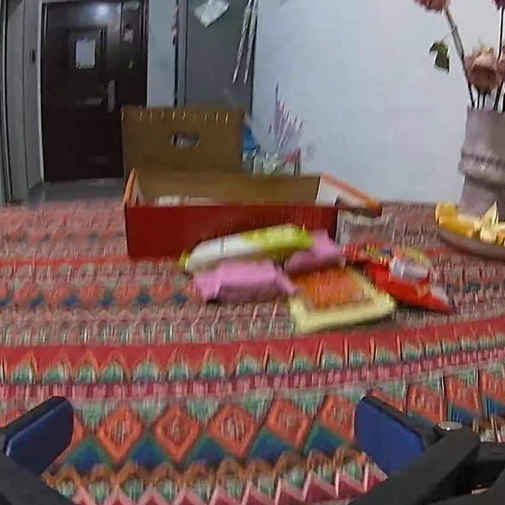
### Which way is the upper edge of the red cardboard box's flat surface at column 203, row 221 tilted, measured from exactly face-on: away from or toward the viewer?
toward

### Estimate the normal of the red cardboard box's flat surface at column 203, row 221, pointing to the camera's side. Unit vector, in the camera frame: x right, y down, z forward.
x=0.21, y=0.37, z=-0.90

